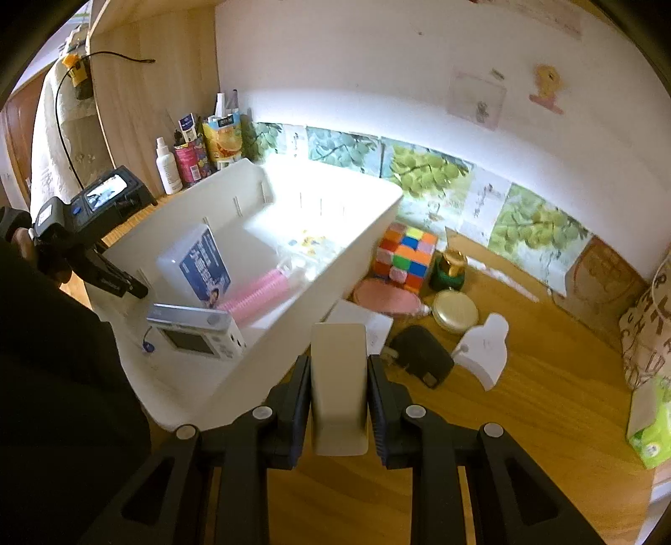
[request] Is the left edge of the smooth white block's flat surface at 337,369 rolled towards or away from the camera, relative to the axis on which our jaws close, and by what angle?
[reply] towards by 1 deg
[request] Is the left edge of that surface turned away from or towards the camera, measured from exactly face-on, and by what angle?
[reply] towards by 1 deg
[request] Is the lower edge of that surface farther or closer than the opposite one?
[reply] closer
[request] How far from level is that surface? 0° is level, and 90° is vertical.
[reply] 1 deg
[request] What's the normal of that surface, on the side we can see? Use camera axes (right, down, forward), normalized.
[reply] x=0.00, y=-0.66, z=-0.75
